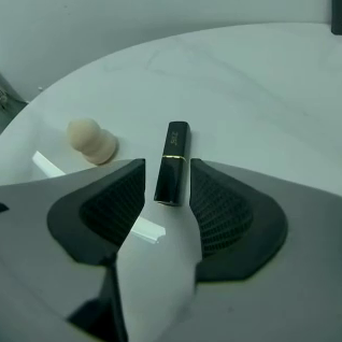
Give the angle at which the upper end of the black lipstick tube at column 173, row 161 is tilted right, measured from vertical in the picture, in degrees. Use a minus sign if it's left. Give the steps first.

Ends: upper column 180, row 121; lower column 165, row 204
Result: 10

